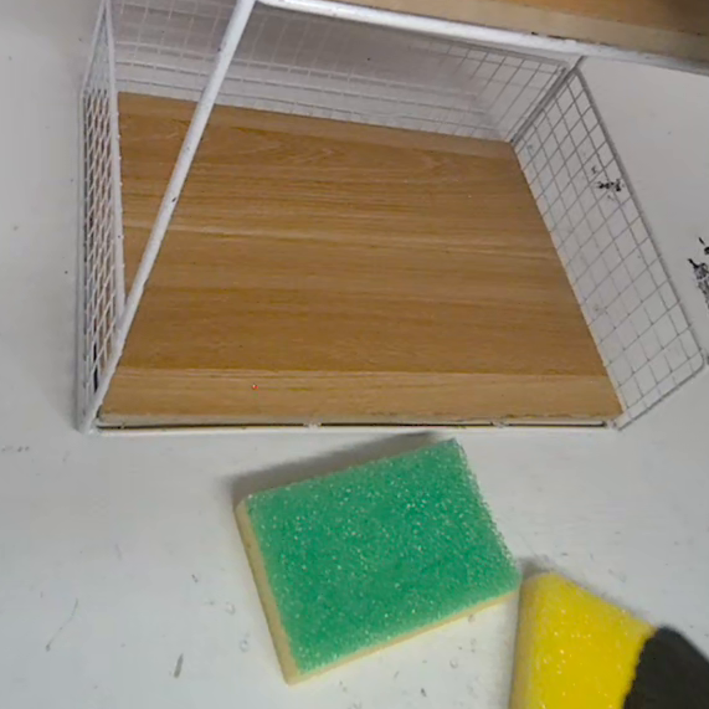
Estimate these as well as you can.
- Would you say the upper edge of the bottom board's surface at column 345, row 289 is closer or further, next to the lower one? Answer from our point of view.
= Further
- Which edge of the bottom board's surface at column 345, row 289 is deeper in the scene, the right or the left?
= The right edge
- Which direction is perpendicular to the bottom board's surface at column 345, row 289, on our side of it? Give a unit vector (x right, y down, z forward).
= (0.39, -0.49, -0.78)
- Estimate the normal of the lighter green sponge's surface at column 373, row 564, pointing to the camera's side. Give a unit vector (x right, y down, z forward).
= (0.40, -0.49, -0.78)
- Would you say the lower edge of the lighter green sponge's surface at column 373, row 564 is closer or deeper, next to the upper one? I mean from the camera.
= Closer
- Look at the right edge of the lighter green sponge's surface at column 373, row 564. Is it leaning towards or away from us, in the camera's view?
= Away from us
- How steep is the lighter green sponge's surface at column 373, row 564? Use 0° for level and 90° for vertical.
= 1 degree
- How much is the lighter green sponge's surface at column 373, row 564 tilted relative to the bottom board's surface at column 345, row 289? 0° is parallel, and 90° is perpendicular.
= 0 degrees
